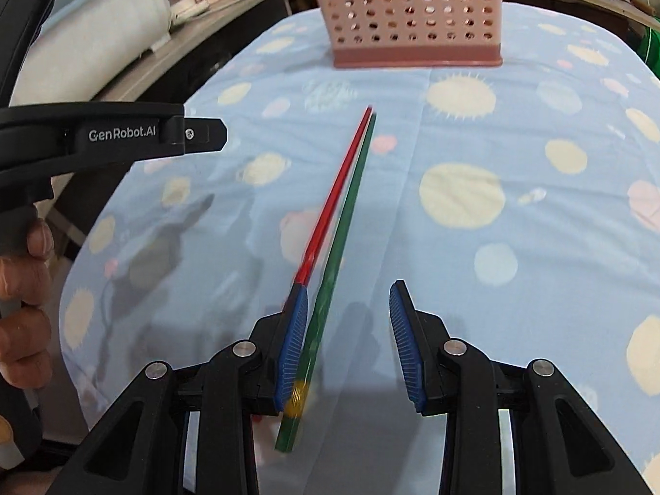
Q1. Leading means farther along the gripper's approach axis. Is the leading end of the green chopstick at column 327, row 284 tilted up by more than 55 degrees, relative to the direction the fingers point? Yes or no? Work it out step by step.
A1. Ends: upper column 373, row 113; lower column 283, row 452
Axis, lower to upper (right, down, forward): (0.24, -0.86, 0.44)
Fingers: (0.06, -0.35, 0.94)
Result: No.

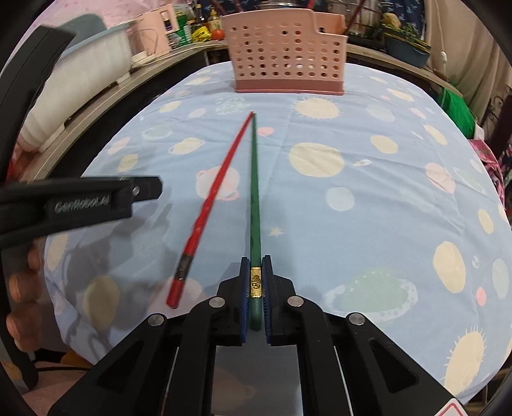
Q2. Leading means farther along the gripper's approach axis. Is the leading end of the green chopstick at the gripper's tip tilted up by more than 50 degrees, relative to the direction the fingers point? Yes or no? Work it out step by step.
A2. Ends: upper column 253, row 113; lower column 257, row 330
Axis, lower to upper (right, down, forward): (-0.01, -0.78, 0.62)
Fingers: (0.00, -0.22, 0.98)
Result: No.

